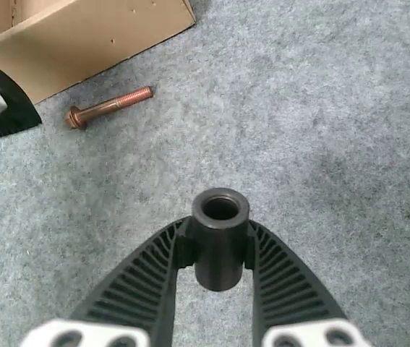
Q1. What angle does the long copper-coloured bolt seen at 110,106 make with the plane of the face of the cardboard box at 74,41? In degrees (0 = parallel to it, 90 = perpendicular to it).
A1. 2 degrees

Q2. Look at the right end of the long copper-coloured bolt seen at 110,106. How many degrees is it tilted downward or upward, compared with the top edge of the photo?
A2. upward by 20 degrees

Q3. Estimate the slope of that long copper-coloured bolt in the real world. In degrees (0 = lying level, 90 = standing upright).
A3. 4 degrees

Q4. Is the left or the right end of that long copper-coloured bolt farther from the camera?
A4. the left end

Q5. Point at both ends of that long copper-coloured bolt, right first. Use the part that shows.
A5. 152,91 and 66,122

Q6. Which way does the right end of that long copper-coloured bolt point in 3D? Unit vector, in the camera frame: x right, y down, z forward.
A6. (0.93, -0.31, -0.19)

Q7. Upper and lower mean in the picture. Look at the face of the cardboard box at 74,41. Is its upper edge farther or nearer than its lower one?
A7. nearer

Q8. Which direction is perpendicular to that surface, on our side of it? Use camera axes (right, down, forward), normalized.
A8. (0.25, 0.89, -0.38)

